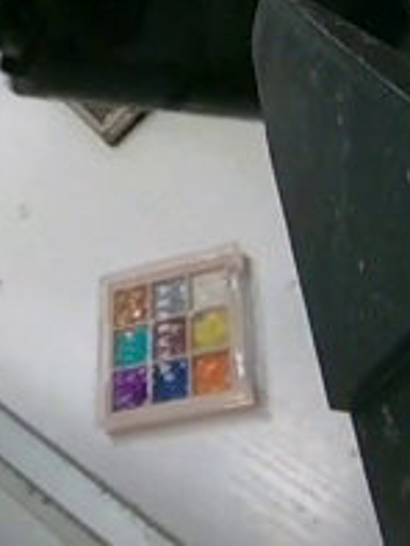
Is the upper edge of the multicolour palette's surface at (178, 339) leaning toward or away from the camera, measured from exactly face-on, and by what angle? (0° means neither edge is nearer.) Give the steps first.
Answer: Normal (right, down, forward): (-0.44, -0.47, -0.77)
Result: Away from the camera by 29°
